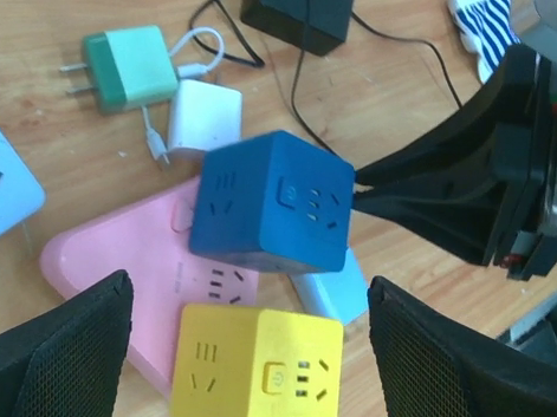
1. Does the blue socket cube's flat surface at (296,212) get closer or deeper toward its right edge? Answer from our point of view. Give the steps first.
Normal (right, down, forward): x=0.66, y=-0.09, z=-0.75
Result: Deeper.
